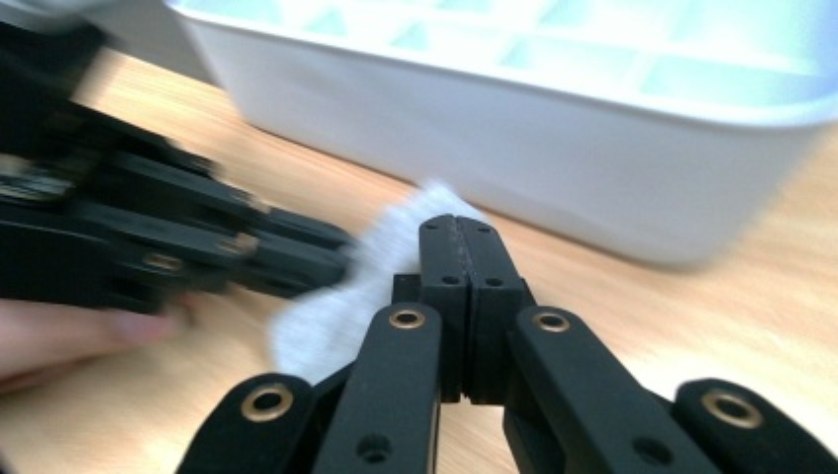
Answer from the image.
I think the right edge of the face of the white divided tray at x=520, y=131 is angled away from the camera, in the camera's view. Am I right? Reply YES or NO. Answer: NO
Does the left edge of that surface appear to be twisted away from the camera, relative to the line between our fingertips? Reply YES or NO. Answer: YES
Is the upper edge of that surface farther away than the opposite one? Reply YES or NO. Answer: NO
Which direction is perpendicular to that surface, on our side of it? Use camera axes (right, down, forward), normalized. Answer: (-0.52, 0.74, -0.44)
